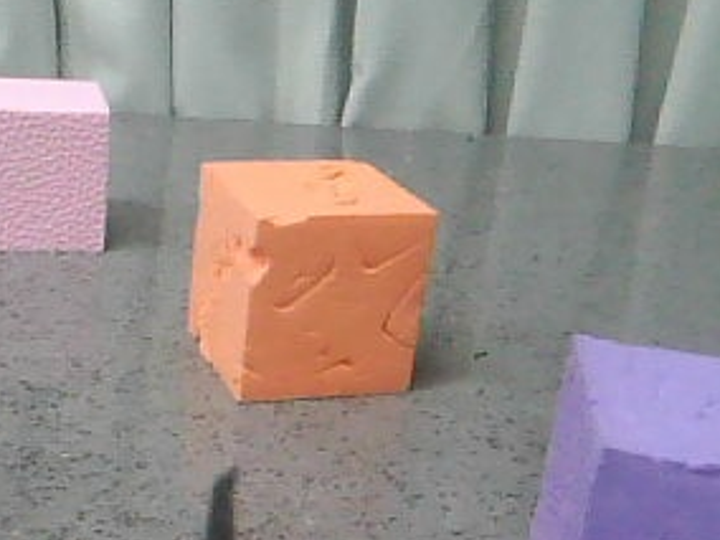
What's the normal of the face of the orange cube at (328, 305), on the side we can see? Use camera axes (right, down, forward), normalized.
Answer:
[0.38, 0.35, -0.85]
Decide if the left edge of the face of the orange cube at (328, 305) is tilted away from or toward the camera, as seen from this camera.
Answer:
Toward the camera.
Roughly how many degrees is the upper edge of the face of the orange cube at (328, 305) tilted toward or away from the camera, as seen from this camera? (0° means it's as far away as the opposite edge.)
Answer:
Toward the camera by 24 degrees.
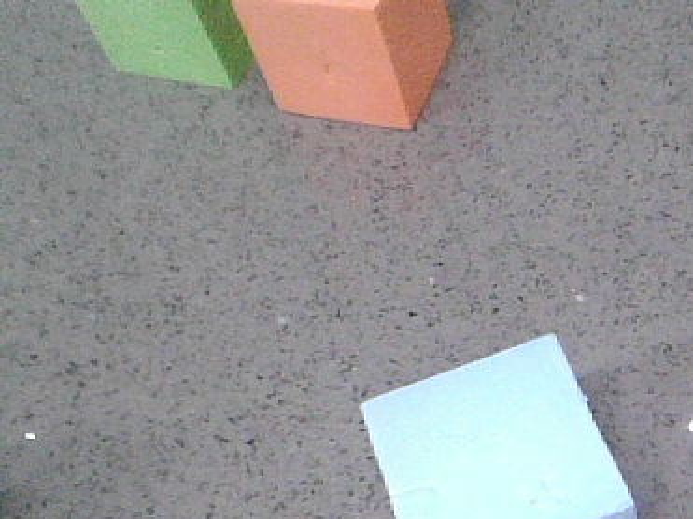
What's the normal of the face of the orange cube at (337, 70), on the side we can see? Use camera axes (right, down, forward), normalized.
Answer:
[-0.37, 0.79, -0.50]
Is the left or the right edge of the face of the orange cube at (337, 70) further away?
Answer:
The left edge.
